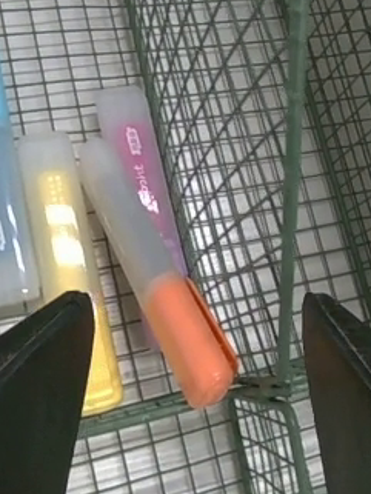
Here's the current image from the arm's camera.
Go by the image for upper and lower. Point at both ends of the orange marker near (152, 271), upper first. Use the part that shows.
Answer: (84, 142) and (220, 399)
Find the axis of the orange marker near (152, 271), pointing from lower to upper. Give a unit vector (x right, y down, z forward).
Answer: (-0.43, -0.73, 0.54)
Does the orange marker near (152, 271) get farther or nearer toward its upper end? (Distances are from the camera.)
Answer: farther
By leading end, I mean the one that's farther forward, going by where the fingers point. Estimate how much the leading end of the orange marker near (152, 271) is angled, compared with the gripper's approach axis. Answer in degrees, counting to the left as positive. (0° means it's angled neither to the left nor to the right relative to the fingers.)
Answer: 27
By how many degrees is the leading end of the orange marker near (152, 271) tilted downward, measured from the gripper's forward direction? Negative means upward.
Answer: -3
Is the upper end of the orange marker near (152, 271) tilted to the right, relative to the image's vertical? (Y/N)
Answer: N
